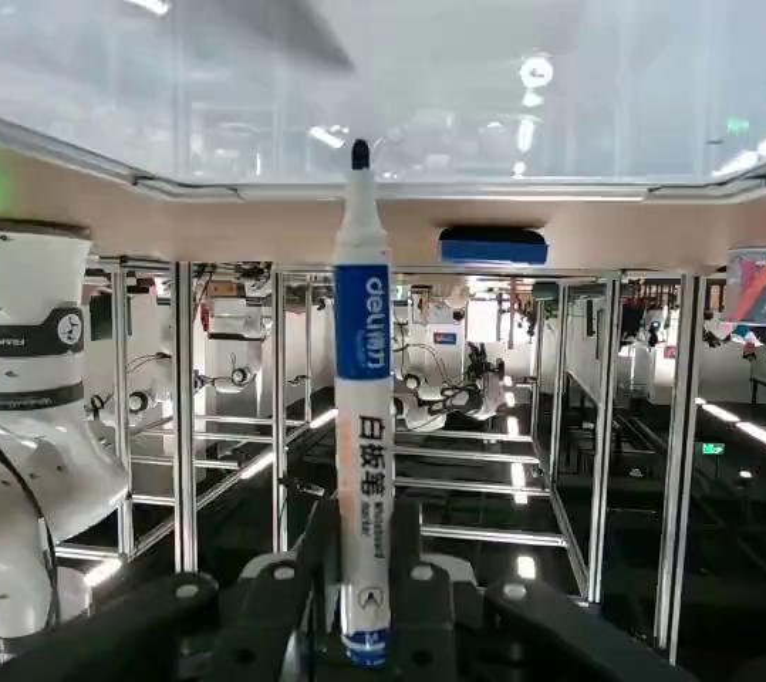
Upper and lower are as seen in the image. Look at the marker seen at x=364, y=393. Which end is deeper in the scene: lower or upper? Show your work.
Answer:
Ends: lower x=368, y=665; upper x=360, y=139
Axis, upper to lower (right, down, forward): x=0.01, y=0.99, z=0.10
Result: the lower end
